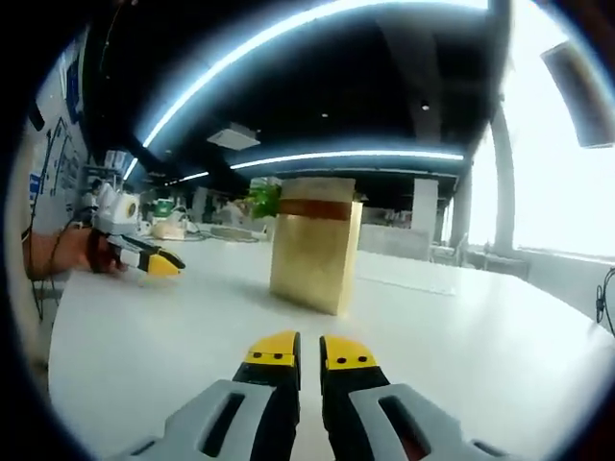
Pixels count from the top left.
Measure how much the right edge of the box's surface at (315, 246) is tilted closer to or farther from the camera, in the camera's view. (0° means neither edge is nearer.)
closer by 29°
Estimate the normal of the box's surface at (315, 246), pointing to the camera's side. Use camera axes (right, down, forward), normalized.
x=-0.51, y=0.06, z=-0.86
